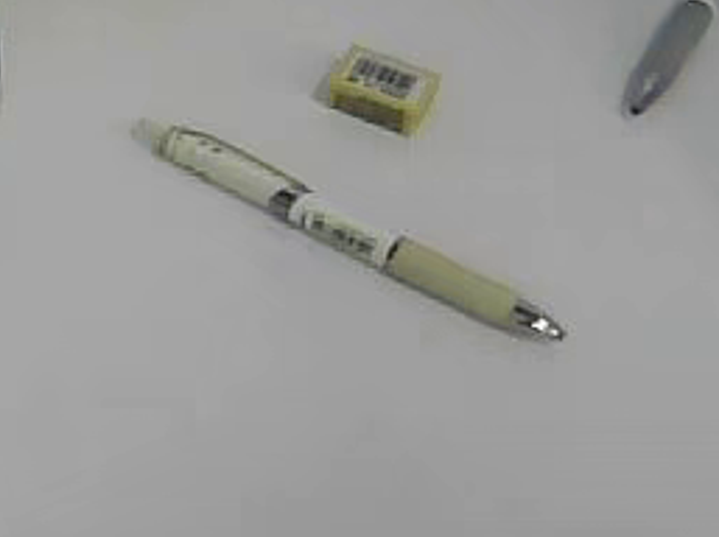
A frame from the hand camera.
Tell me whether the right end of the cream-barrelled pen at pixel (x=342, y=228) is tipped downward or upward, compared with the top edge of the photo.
down
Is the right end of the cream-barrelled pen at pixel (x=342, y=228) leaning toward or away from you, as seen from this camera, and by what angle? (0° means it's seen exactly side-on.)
13° toward
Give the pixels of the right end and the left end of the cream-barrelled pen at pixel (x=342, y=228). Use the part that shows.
(x=561, y=341) and (x=137, y=123)
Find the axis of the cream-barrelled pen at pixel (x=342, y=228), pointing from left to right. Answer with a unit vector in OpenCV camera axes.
[0.86, 0.47, -0.19]
